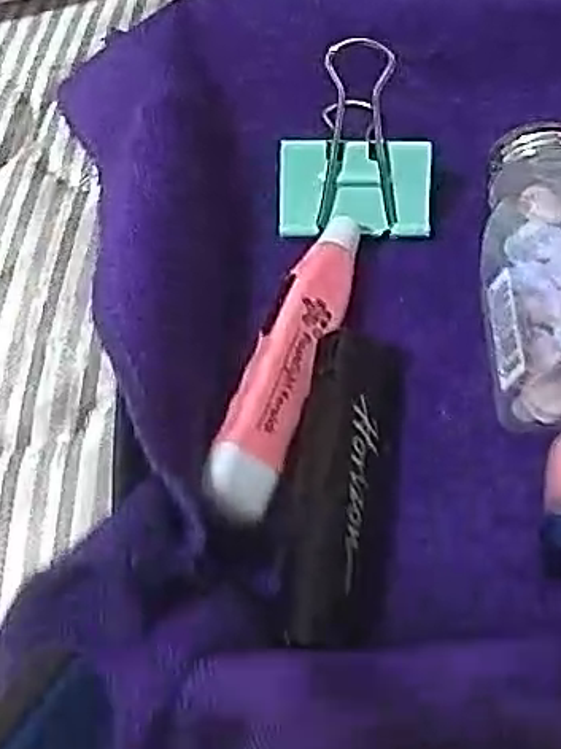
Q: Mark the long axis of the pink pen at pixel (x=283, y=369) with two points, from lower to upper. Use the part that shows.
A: (x=221, y=518) and (x=348, y=222)
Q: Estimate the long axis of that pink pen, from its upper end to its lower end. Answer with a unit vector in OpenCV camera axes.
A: [-0.34, 0.78, -0.53]
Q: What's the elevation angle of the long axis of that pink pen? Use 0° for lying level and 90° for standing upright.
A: 0 degrees
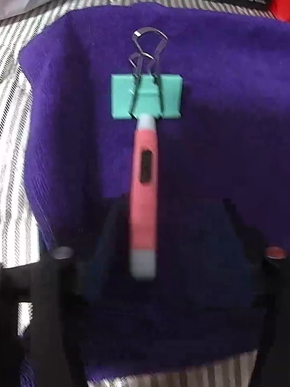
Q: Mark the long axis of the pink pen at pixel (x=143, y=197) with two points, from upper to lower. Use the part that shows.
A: (x=146, y=115) and (x=142, y=279)
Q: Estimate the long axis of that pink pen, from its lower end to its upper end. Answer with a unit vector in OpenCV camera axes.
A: [0.03, -0.96, 0.29]
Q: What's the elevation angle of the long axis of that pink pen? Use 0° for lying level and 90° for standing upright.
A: 2 degrees
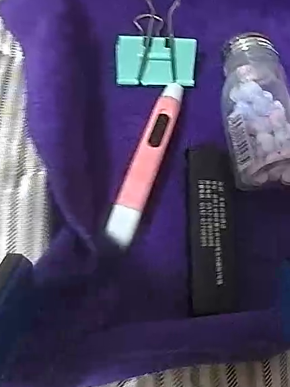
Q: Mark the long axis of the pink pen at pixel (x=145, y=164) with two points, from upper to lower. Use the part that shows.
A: (x=176, y=83) and (x=114, y=245)
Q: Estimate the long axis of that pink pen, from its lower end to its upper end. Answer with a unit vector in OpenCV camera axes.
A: [0.31, -0.85, 0.42]
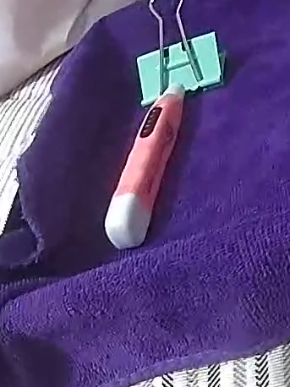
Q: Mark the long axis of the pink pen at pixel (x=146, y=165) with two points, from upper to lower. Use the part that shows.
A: (x=178, y=84) and (x=120, y=249)
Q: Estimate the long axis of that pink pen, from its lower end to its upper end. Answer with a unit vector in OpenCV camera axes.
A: [0.22, -0.72, 0.65]
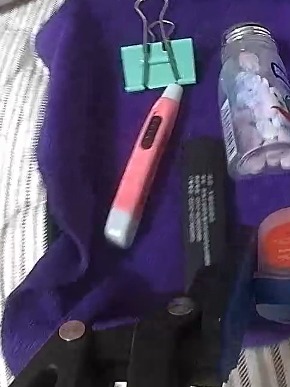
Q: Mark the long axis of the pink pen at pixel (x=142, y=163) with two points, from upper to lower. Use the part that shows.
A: (x=175, y=82) and (x=115, y=246)
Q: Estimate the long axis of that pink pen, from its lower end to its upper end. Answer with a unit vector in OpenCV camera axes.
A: [0.32, -0.91, 0.28]
